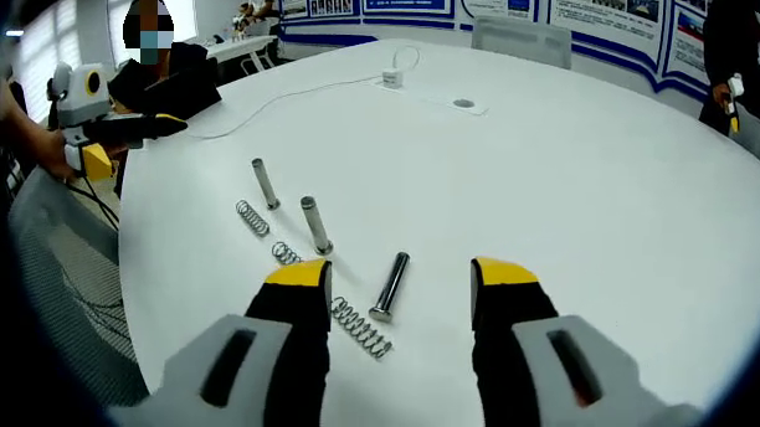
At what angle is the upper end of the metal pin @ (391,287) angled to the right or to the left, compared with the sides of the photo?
22° right
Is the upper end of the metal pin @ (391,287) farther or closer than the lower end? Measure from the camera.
farther
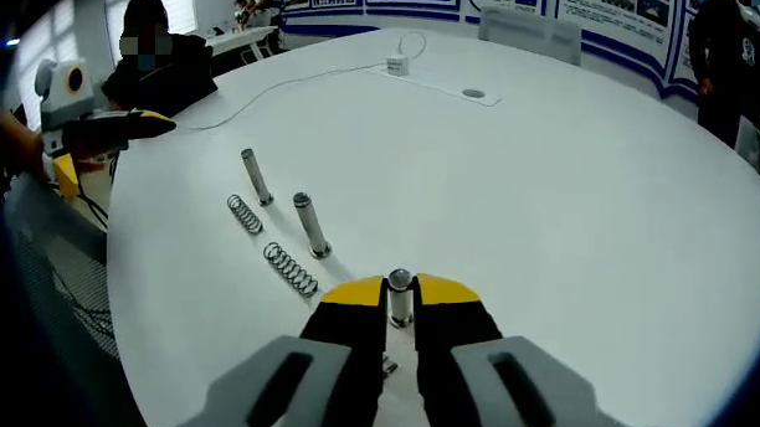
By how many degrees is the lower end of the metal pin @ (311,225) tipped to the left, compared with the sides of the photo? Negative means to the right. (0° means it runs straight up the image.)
-20
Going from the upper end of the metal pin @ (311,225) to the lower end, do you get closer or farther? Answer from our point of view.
farther
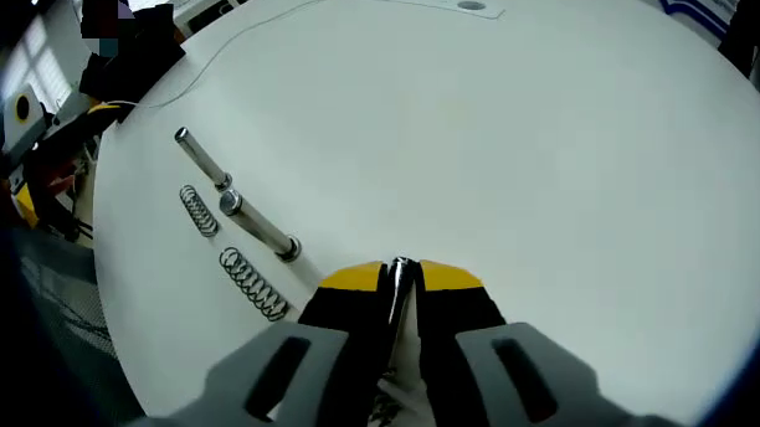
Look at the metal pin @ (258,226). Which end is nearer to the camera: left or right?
left
